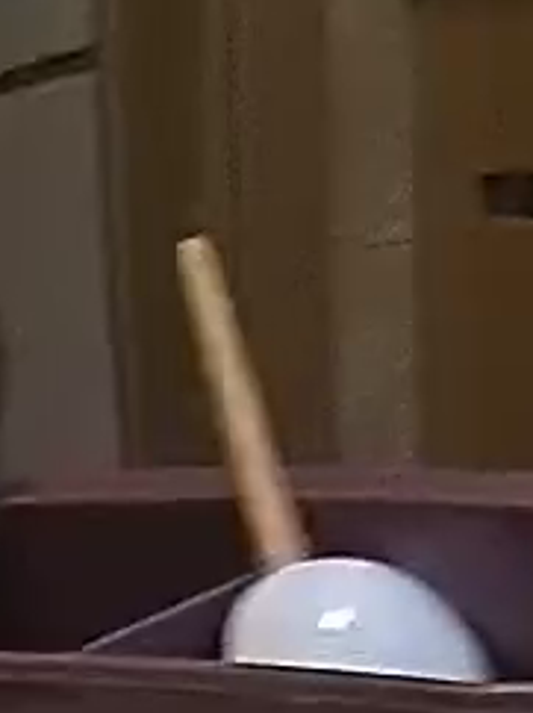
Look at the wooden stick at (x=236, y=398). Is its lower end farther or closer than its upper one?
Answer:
Closer
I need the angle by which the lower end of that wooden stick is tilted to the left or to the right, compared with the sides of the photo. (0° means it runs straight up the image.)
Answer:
16° to the right
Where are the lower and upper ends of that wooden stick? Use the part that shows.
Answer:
(x=285, y=565) and (x=189, y=233)
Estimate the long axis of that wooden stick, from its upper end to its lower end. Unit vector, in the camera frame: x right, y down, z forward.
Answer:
(0.24, 0.75, -0.62)
